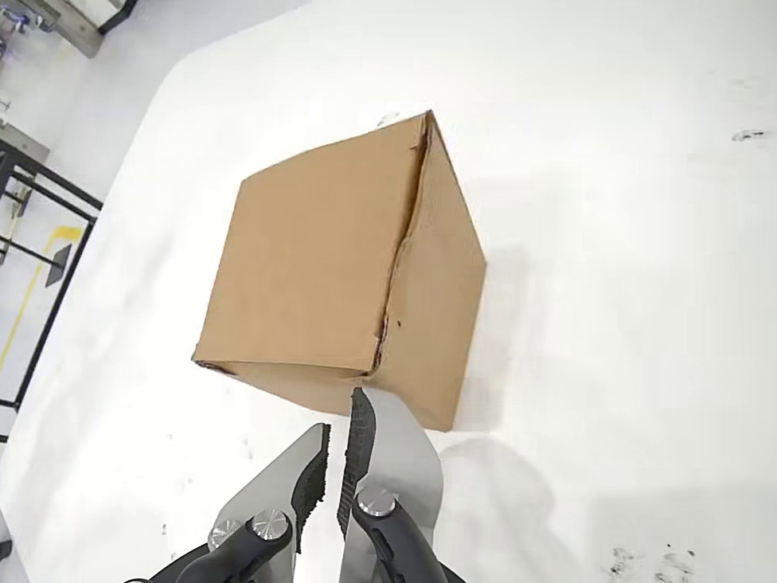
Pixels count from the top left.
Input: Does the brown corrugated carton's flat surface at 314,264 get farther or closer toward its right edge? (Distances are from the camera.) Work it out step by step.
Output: Normal (right, down, forward): (-0.41, -0.43, -0.80)
Result: closer
